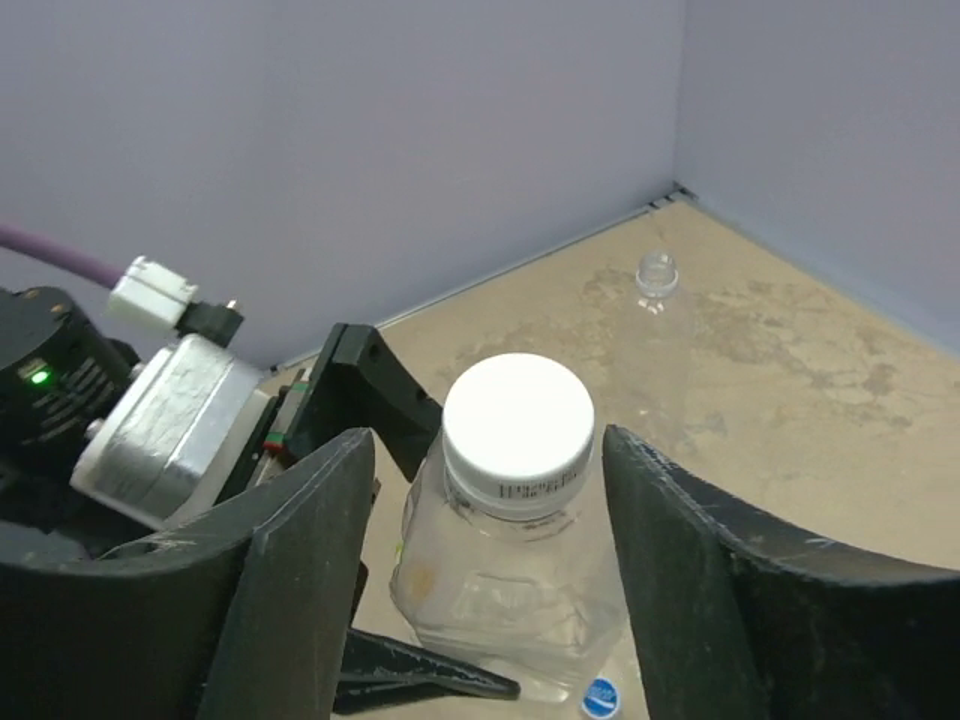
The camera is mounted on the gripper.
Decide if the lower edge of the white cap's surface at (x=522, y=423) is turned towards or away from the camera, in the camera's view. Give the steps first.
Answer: Normal (right, down, forward): x=-0.05, y=-0.59, z=-0.80
Result: Towards
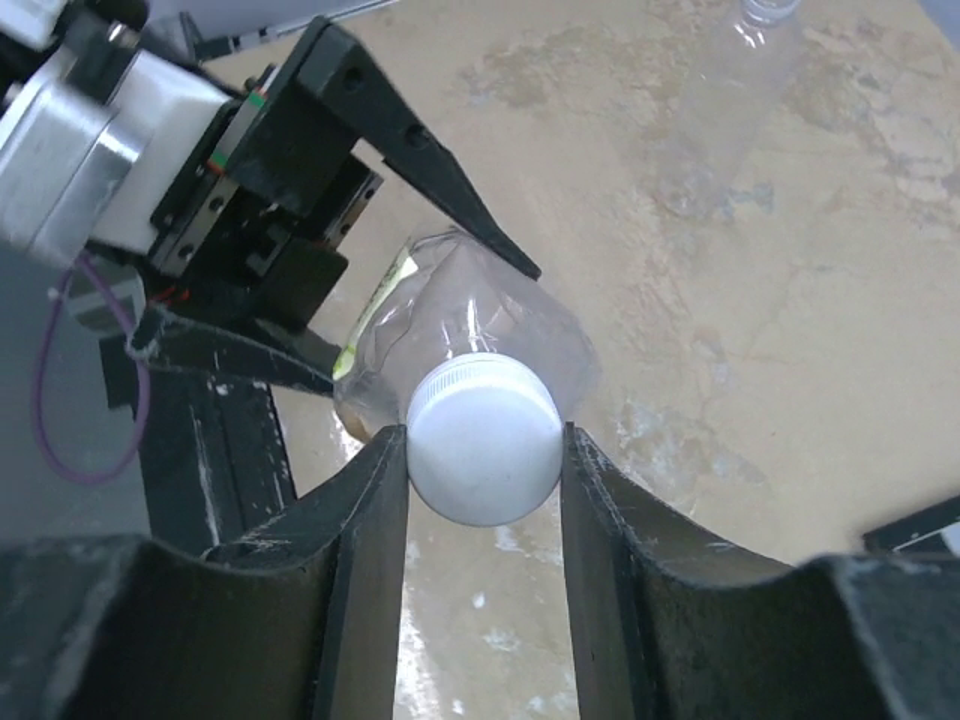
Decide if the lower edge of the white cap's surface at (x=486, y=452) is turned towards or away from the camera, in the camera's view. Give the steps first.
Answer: Normal (right, down, forward): x=0.04, y=0.18, z=-0.98
Result: Away
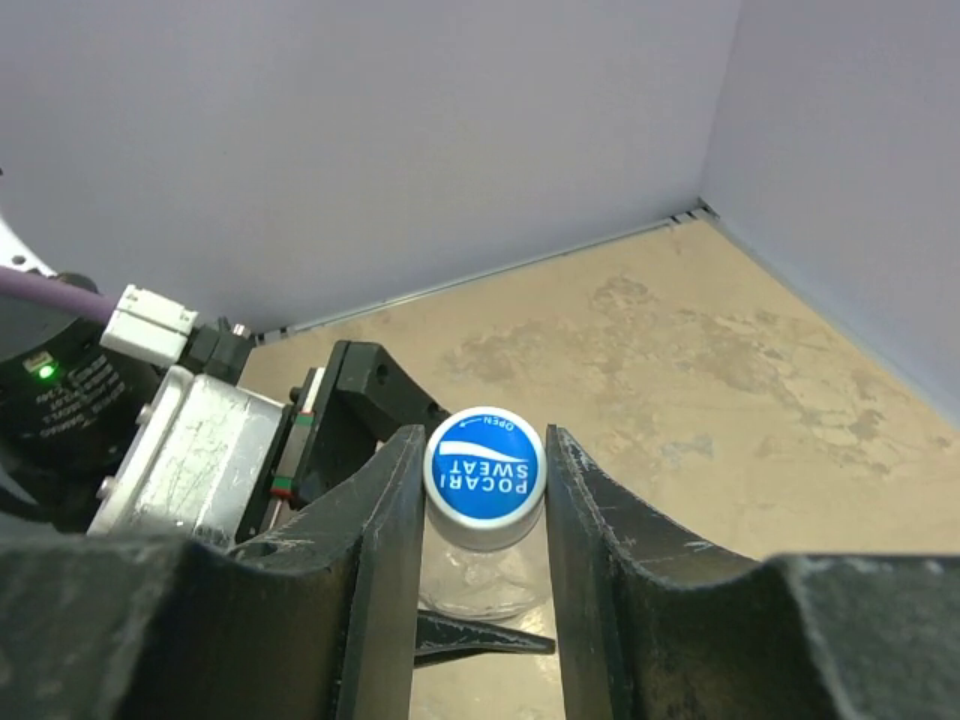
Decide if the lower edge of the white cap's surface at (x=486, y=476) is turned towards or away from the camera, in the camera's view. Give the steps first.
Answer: Normal (right, down, forward): x=-0.04, y=-0.44, z=-0.90
Result: Towards
